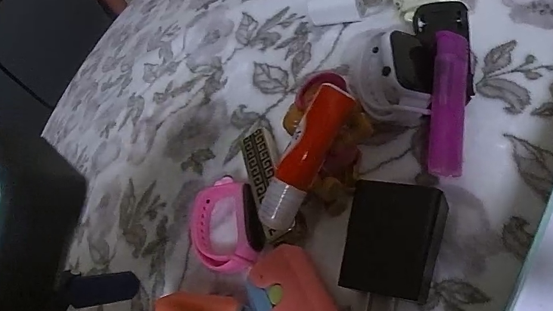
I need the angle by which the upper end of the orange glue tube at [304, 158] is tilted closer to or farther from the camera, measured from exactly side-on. closer by 4 degrees
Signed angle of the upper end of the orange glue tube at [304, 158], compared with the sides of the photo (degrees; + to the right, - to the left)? 26
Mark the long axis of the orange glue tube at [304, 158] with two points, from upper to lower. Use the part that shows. [340, 88] and [272, 229]
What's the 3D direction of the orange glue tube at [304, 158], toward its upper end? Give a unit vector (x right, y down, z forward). [0.43, -0.90, -0.09]
